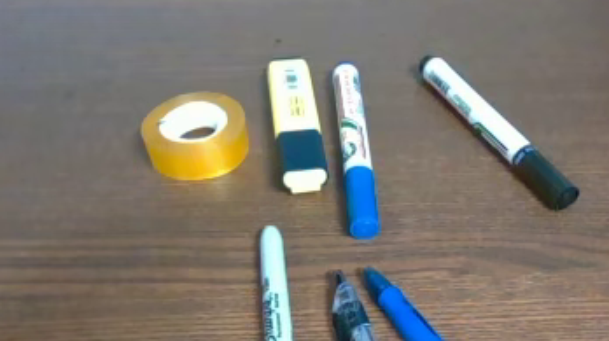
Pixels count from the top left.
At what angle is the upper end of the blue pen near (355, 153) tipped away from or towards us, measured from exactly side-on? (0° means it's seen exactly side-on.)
Away from us by 50°.
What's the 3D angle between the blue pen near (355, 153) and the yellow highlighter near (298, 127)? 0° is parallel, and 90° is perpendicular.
5°.
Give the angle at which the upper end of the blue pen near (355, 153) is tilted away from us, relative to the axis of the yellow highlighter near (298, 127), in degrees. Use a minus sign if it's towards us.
-1
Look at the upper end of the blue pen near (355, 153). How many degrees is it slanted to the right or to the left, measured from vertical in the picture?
To the left by 7°.
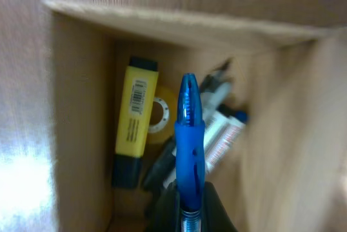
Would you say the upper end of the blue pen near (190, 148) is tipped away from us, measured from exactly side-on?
No.
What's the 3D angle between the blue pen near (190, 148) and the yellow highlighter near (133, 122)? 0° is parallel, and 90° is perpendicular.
15°.
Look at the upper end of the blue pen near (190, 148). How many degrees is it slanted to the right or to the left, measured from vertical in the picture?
To the left by 1°.
